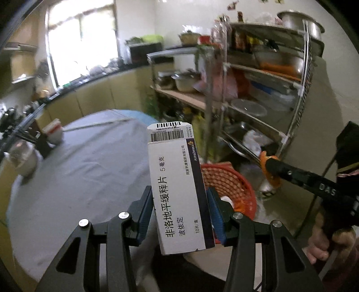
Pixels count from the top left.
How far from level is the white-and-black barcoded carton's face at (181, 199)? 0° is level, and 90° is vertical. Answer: 26 degrees
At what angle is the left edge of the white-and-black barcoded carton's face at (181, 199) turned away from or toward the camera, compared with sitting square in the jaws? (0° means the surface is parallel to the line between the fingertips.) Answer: 1 degree away
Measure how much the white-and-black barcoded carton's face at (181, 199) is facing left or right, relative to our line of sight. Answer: 1 degree right
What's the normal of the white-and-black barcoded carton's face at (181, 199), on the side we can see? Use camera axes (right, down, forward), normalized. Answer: x=0.00, y=-0.45, z=-0.89
